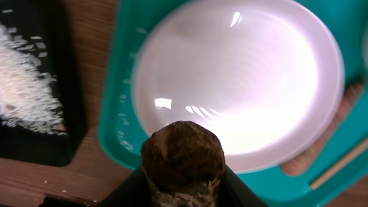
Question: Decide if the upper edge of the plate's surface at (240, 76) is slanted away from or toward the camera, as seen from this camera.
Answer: Toward.

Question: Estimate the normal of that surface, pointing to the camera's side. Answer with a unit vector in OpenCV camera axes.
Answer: [-0.11, 0.47, -0.87]

